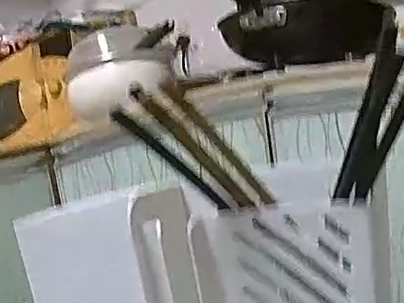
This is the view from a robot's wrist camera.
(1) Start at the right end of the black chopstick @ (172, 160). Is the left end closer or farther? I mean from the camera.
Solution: closer
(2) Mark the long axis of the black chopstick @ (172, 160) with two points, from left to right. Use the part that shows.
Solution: (112, 110) and (230, 212)
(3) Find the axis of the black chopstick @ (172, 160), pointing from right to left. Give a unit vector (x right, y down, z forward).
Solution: (-0.68, -0.69, -0.25)
